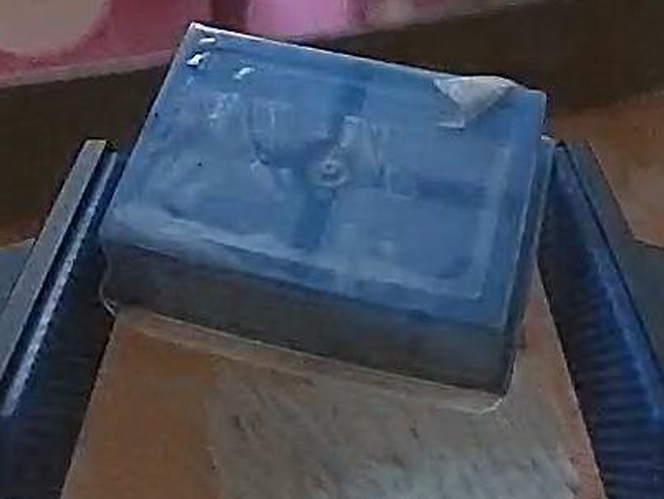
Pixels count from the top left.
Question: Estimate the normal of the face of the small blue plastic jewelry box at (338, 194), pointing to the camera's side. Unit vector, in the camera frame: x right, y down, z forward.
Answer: x=0.02, y=-0.45, z=-0.90

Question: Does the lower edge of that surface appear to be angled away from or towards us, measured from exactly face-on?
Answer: towards us

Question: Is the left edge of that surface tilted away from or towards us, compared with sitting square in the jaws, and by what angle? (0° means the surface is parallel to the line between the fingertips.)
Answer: 0°

